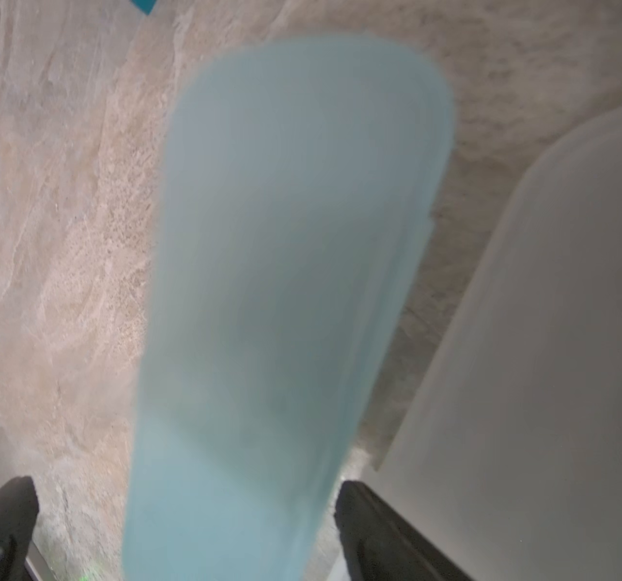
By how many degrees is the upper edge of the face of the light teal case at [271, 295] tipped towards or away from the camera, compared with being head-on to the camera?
Towards the camera by 3°.
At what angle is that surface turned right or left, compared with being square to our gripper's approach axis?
Left by 41°.
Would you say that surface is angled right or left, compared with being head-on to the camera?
Left.
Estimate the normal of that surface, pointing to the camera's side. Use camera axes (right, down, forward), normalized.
[-0.30, 0.03, -0.95]
